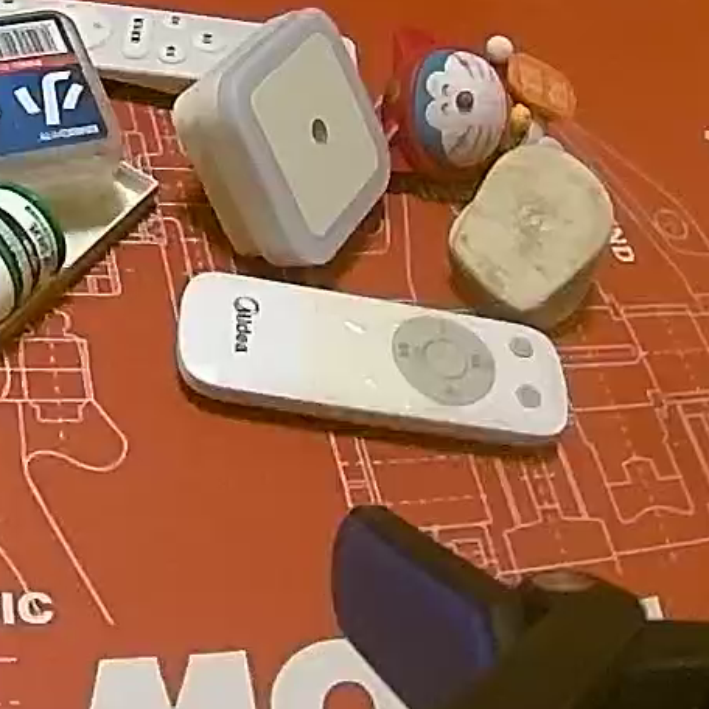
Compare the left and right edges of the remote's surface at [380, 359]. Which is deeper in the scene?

the right edge

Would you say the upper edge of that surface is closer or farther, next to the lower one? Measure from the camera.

farther

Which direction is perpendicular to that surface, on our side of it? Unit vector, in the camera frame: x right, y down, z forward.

(0.30, -0.56, -0.78)

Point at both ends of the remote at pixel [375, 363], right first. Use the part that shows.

[573, 399] and [176, 326]

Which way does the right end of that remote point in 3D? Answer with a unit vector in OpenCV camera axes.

(0.95, 0.18, 0.23)

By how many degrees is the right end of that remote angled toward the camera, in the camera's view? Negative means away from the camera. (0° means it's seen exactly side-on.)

-15

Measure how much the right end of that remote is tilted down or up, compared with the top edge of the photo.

11 deg down

